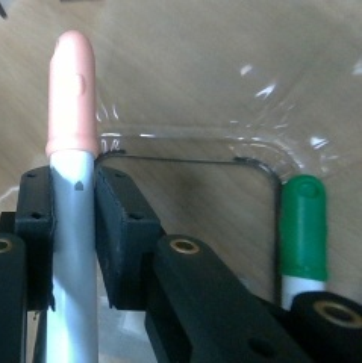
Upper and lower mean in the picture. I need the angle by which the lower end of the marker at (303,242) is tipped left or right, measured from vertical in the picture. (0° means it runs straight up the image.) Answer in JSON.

{"direction": "left", "degrees": 4}

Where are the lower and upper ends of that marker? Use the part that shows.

(298,312) and (307,176)

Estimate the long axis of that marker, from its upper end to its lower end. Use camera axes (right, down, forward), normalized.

(-0.12, 0.97, -0.22)

